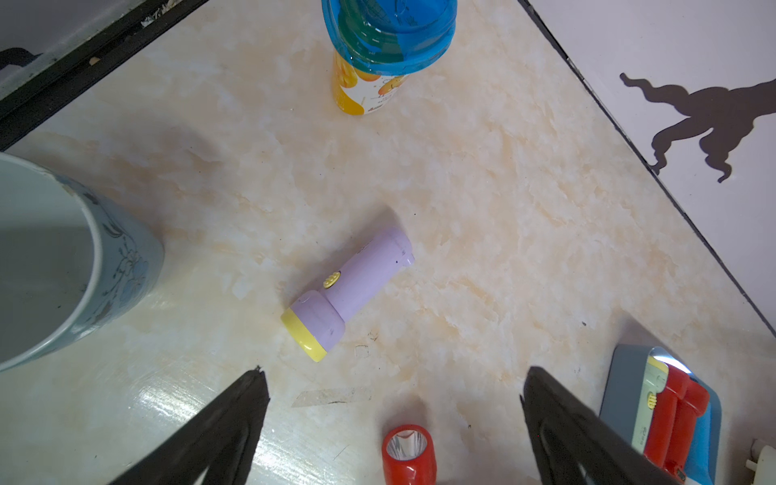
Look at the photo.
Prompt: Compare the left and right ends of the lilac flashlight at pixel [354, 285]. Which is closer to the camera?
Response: Left

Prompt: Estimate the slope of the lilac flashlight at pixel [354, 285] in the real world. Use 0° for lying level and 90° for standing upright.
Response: 6°

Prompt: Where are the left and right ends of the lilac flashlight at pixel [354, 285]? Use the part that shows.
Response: [297, 342] and [405, 235]

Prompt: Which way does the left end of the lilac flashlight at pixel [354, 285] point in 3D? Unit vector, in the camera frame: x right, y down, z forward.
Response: [-0.68, 0.61, -0.42]

